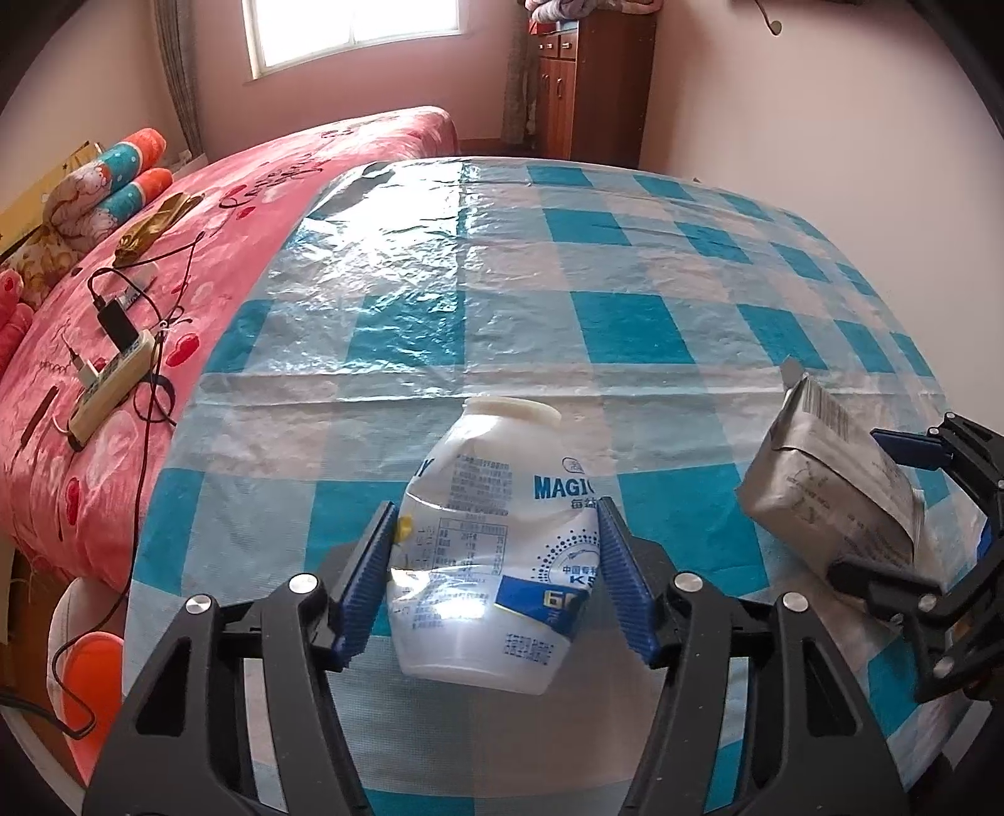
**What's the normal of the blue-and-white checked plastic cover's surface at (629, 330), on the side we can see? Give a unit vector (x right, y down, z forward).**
[0.03, -0.59, -0.81]

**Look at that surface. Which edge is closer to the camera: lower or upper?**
The lower edge

